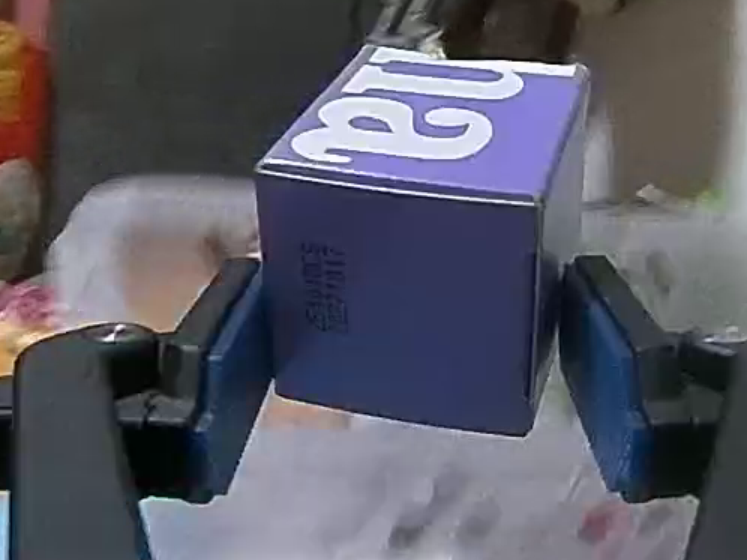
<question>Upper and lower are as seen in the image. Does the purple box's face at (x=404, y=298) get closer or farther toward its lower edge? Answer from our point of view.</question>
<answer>Farther</answer>
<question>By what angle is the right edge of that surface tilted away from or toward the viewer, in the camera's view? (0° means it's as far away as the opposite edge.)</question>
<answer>13 degrees toward the viewer</answer>
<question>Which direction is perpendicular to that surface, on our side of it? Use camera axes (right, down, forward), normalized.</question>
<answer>[-0.24, 0.30, -0.92]</answer>
